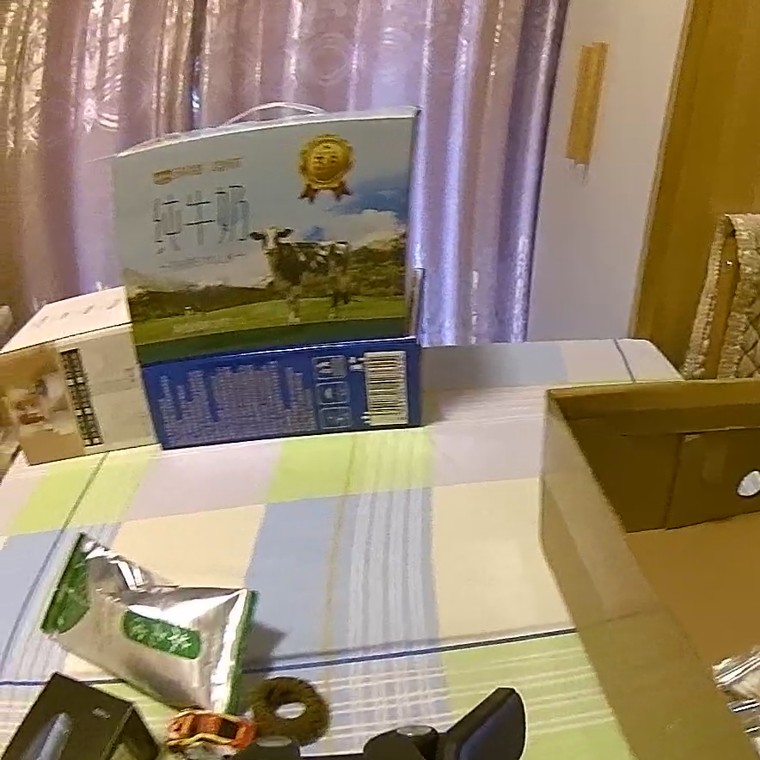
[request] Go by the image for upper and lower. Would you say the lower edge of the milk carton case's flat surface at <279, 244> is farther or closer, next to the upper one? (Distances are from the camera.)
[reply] Farther.
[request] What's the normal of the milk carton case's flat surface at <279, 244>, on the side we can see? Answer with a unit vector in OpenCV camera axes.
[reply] (-0.05, 0.44, -0.90)
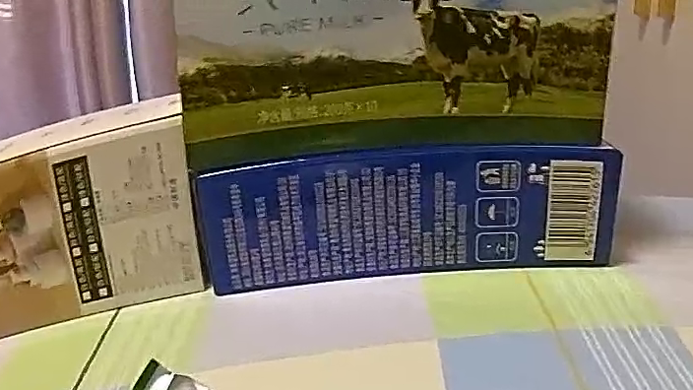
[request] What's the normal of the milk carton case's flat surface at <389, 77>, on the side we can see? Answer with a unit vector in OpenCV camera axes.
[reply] (0.02, 0.26, -0.97)
